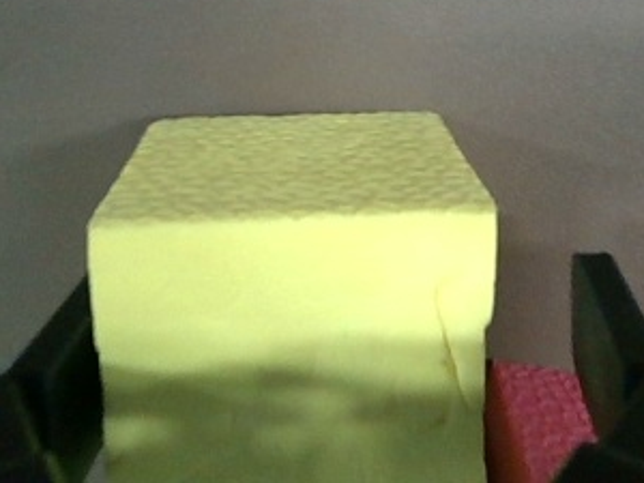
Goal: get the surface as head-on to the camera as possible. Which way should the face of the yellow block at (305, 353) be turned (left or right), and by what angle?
Turn it right by 3°.
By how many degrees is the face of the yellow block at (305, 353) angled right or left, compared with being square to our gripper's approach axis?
Right by 3°.
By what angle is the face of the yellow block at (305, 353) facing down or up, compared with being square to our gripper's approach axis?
Down by 3°.
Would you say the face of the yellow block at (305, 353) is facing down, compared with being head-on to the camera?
Yes.
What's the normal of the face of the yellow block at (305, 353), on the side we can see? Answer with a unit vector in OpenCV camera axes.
(-0.03, 0.47, -0.88)
